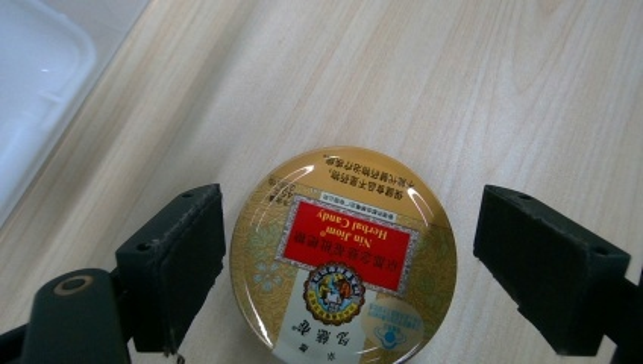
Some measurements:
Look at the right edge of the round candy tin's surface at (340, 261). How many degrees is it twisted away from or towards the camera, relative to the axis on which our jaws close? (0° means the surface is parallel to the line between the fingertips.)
Away by 3 degrees.
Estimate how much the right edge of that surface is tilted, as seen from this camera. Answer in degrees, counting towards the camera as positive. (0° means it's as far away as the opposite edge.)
-7
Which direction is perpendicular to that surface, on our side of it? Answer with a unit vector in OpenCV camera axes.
[0.06, -0.20, -0.98]
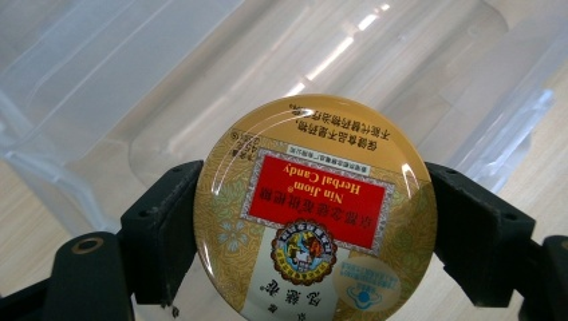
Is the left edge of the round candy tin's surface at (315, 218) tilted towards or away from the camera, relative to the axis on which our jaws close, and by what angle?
0 degrees.
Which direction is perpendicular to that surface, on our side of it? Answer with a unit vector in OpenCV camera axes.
[0.00, -0.07, -1.00]
